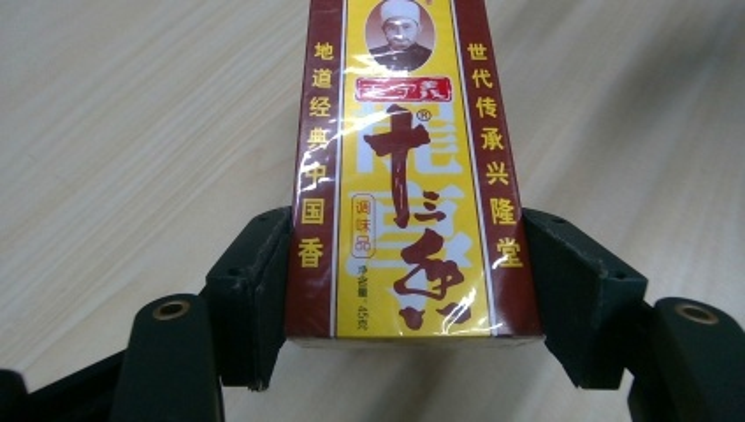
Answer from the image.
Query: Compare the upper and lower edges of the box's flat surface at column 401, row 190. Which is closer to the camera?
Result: lower
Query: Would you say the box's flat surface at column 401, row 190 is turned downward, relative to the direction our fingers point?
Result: no
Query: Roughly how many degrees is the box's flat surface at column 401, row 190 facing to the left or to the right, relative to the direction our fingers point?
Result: left by 1°
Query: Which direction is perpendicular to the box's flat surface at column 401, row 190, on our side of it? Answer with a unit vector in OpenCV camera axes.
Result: x=-0.01, y=-0.38, z=-0.93
